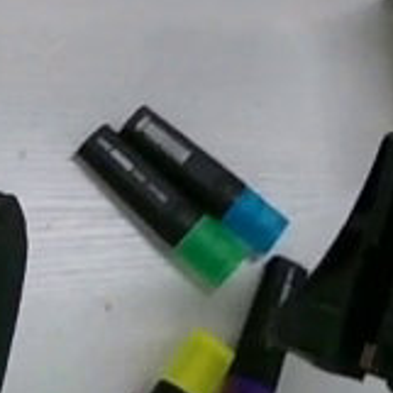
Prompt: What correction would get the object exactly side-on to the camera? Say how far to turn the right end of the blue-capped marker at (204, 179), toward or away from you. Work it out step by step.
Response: Ends: right (276, 241); left (132, 117)
Axis, left to right (right, down, forward): (0.76, 0.65, 0.06)
Result: turn it 3 degrees toward me

